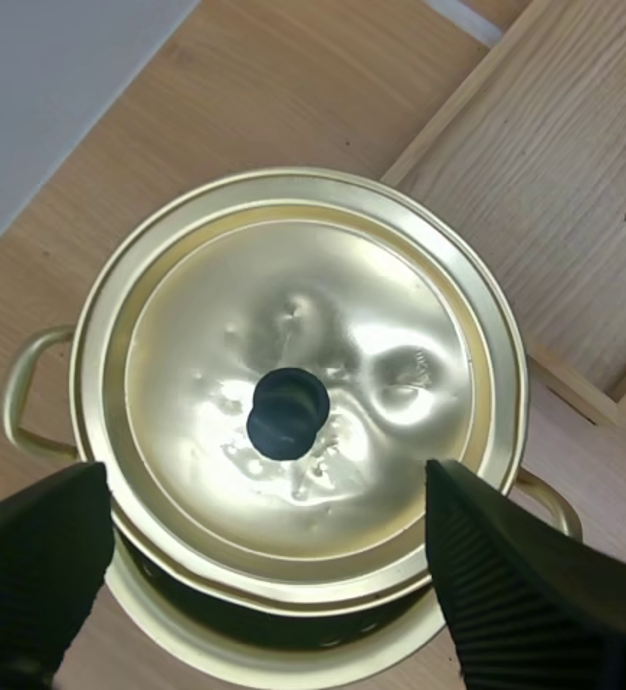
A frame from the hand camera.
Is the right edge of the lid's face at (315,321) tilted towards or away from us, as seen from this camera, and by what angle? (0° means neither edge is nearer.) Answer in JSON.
{"direction": "towards", "degrees": 5}
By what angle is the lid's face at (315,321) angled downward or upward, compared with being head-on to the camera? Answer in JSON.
{"direction": "down", "degrees": 2}
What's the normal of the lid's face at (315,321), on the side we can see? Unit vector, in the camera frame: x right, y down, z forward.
[-0.09, 0.08, -0.99]
